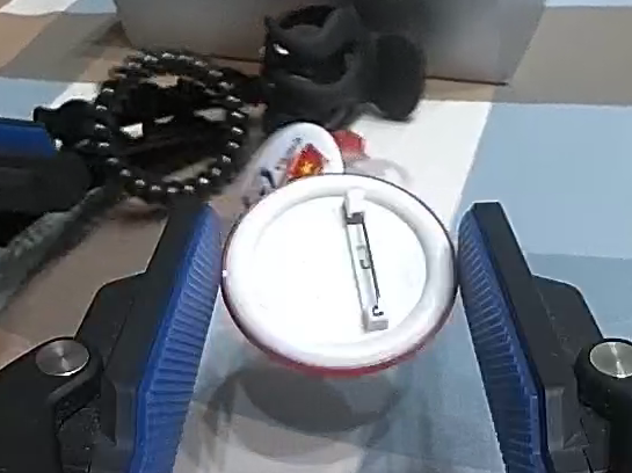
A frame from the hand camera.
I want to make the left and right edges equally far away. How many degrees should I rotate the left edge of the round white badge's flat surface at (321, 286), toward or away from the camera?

0°

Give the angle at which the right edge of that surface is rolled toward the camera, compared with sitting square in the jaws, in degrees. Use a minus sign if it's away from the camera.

-1

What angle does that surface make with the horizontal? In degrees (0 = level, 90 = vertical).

23°

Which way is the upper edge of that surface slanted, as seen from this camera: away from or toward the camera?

away from the camera

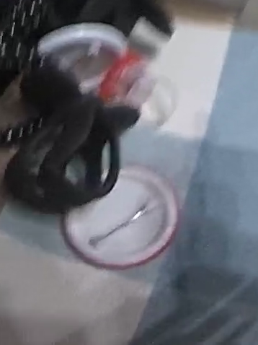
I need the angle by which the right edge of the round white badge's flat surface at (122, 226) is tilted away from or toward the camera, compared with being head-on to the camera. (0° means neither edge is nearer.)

6° toward the camera

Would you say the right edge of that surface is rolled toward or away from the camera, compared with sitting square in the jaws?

toward the camera

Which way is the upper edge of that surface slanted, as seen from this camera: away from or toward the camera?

away from the camera

